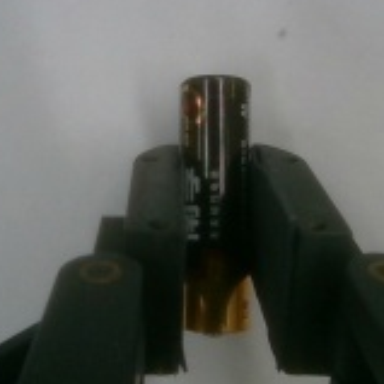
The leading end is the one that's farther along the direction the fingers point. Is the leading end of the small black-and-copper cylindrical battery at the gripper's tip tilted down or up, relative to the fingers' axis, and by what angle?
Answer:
Up by 67 degrees.
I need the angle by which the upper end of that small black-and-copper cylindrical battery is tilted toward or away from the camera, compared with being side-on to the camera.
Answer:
Toward by 1 degree.
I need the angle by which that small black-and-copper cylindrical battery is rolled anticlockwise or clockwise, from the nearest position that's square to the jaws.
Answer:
0 degrees.
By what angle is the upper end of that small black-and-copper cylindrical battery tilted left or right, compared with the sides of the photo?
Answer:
Left by 1 degree.
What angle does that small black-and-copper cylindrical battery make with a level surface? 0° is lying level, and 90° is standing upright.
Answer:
4 degrees.
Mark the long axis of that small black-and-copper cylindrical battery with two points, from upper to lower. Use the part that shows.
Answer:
<215, 75> and <217, 334>
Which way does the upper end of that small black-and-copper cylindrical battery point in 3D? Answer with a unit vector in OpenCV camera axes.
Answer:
x=0.00, y=-1.00, z=0.01
